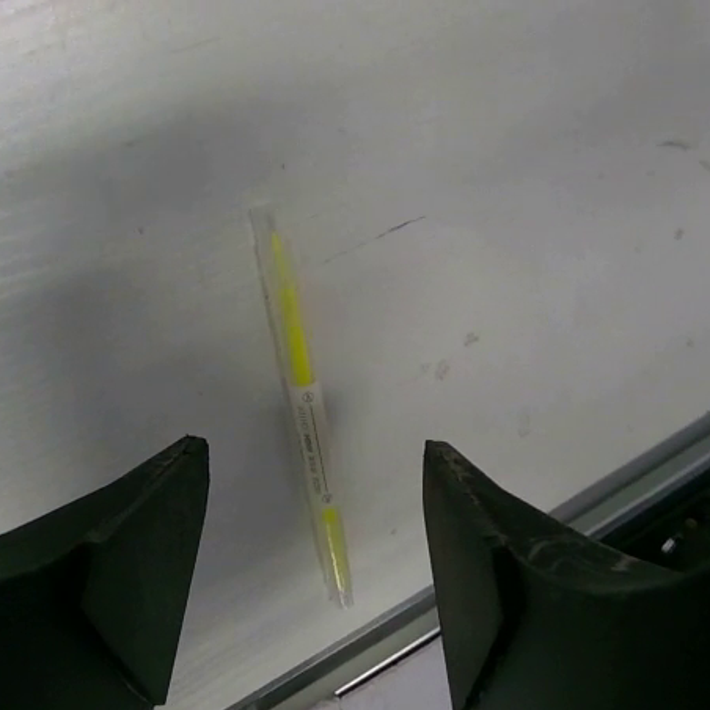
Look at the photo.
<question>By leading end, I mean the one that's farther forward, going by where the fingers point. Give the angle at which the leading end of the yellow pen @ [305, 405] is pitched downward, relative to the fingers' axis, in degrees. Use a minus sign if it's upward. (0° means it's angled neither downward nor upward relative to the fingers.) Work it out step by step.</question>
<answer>Ends: upper [266, 207]; lower [344, 606]
Axis, lower to upper (right, down, forward): x=-0.12, y=-0.87, z=-0.48
Fingers: x=-0.01, y=-0.74, z=0.67
Result: -71</answer>
